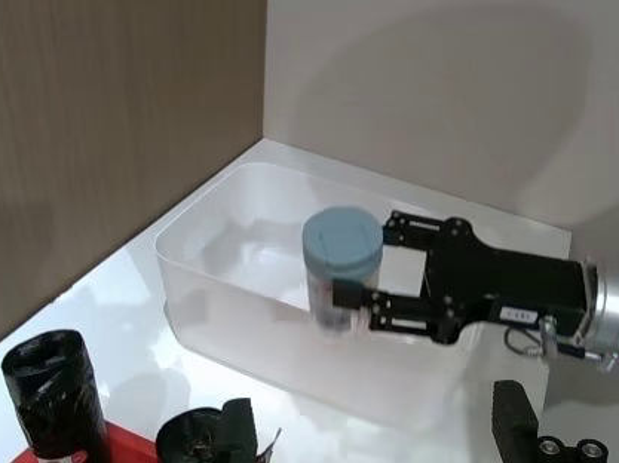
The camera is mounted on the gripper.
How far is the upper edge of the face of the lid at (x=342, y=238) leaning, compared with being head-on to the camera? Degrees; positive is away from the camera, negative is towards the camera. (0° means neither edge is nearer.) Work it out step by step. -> Normal (right, down, forward): (-0.04, -0.67, -0.74)
Result: 42
